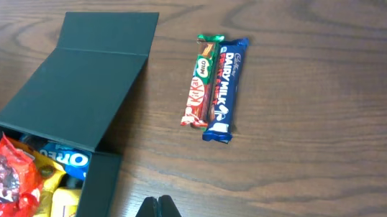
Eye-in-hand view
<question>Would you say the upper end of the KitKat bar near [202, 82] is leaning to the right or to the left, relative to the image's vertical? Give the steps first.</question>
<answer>Ends: upper [211, 33]; lower [193, 127]
Result: to the right</answer>
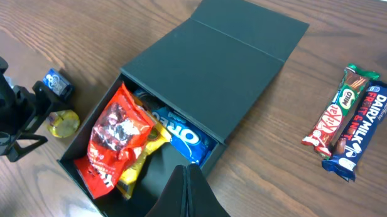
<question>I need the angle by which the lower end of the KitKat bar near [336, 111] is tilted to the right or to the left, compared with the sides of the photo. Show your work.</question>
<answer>Ends: lower [310, 150]; upper [365, 67]
Result: 33° to the left</answer>
